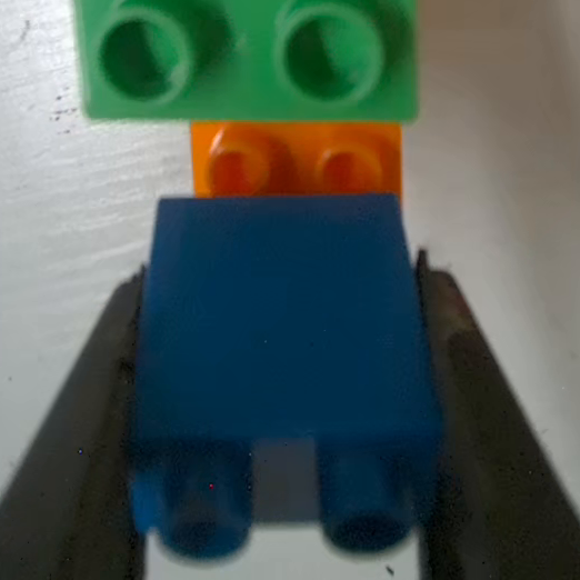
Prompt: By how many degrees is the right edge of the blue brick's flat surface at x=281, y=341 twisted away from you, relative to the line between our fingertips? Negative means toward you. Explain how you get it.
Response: Normal (right, down, forward): x=0.00, y=-0.58, z=-0.81
Line between the fingertips: x=1.00, y=0.00, z=0.03
Result: -2

